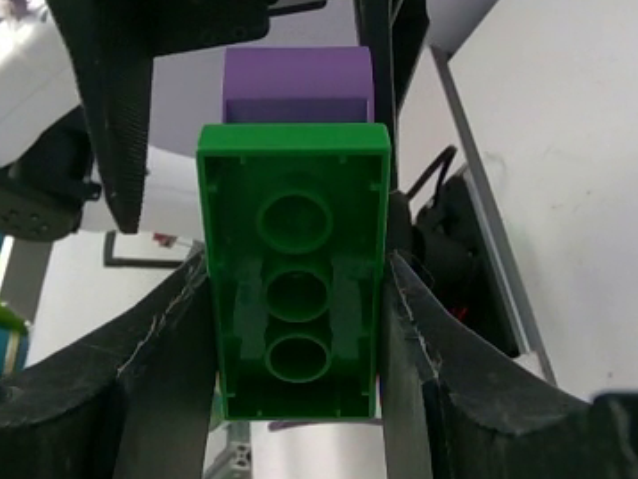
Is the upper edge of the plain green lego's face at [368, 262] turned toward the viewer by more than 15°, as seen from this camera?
yes
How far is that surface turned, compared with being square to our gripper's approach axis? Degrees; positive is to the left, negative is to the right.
-2
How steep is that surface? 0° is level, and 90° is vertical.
78°
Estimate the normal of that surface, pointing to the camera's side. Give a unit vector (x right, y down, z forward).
(0.01, 0.56, -0.83)
